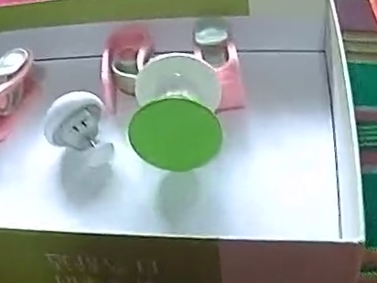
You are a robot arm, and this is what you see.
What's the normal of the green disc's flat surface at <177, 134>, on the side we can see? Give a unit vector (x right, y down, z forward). (-0.10, 0.59, -0.80)
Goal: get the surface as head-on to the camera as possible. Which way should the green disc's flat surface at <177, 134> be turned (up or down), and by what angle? turn it 36° up
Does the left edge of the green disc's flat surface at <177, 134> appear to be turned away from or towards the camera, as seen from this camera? away
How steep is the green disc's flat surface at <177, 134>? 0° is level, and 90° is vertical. 86°
